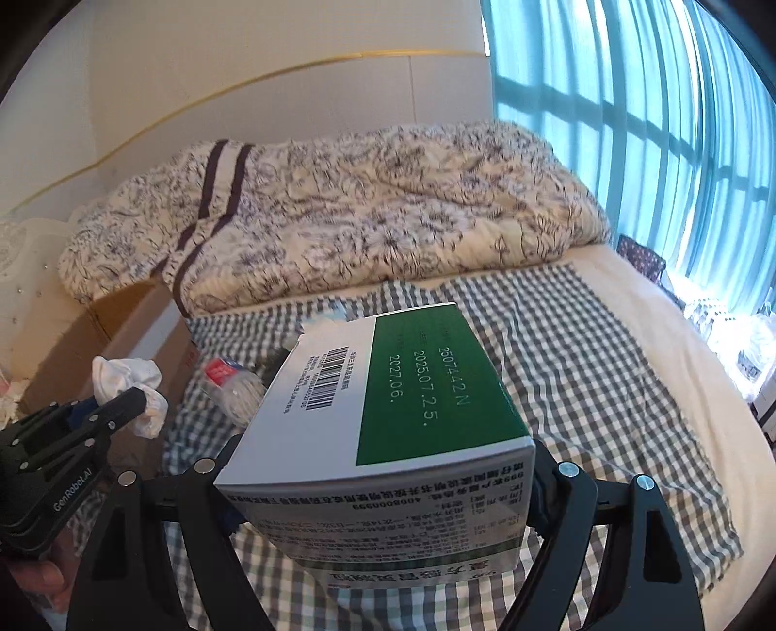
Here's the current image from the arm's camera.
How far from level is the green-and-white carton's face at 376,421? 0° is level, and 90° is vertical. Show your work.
Normal (right, down, forward): (-0.22, -0.92, -0.32)
Up: (-0.13, -0.78, -0.61)
Result: 19°.
